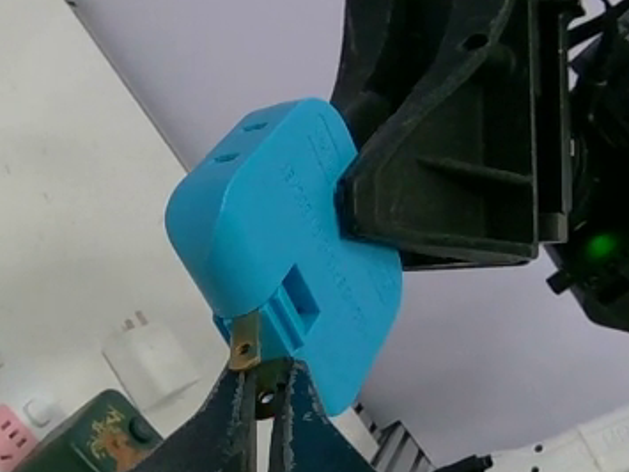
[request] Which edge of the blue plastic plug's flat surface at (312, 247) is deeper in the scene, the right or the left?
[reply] right
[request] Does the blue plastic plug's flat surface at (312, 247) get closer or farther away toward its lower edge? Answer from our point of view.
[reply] closer
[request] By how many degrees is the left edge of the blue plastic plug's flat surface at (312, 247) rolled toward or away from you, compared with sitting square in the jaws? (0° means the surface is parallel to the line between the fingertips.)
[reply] 53° toward
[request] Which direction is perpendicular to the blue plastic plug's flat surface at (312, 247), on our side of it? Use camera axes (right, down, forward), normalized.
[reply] (0.80, -0.13, -0.58)
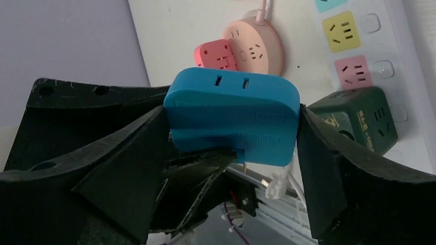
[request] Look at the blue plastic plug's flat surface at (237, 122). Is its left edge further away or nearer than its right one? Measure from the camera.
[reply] further away
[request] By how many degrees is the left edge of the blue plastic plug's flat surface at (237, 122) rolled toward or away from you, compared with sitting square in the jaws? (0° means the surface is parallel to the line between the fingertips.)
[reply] 8° away
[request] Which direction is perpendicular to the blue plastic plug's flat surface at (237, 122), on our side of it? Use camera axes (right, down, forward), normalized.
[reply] (-0.21, 0.72, -0.66)
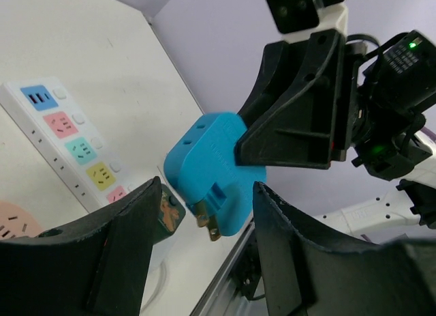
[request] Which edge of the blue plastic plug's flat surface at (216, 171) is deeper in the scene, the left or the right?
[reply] right
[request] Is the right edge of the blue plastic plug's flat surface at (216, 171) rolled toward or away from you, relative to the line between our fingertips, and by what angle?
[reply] 42° away
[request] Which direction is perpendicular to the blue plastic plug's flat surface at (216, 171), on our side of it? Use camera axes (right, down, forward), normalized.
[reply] (0.67, 0.06, -0.74)
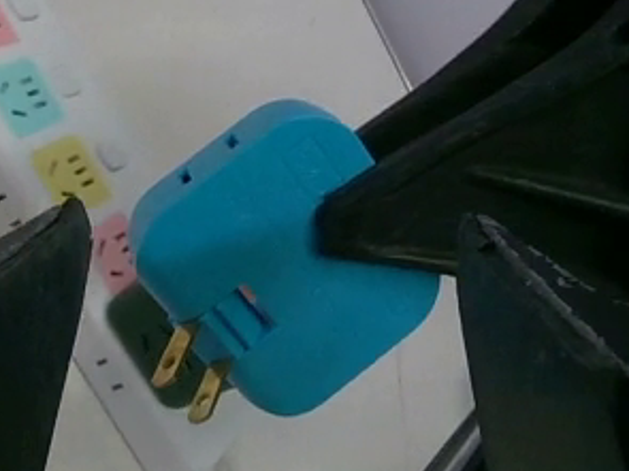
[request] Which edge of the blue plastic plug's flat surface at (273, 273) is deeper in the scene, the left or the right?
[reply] right
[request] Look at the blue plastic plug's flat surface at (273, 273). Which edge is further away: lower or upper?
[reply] lower
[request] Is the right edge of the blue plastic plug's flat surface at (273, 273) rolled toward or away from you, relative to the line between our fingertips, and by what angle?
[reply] 14° away
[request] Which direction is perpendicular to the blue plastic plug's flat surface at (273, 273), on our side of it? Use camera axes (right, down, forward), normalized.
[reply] (0.25, 0.36, -0.90)
